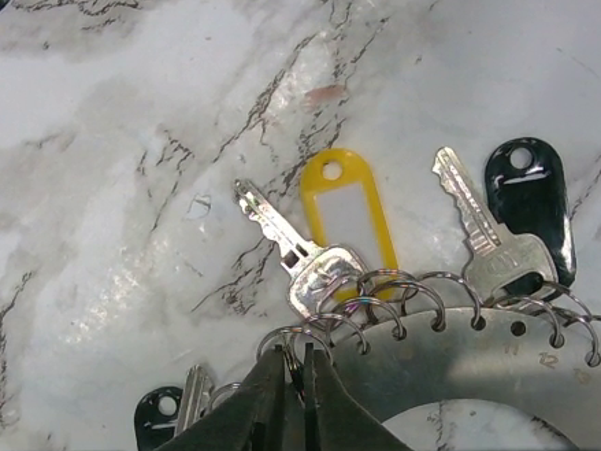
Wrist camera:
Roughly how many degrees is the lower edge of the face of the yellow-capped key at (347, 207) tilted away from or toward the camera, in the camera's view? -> Toward by 6 degrees
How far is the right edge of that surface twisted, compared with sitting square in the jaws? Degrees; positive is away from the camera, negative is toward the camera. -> -3
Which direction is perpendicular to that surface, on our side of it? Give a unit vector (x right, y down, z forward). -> (-0.07, -0.08, -0.99)
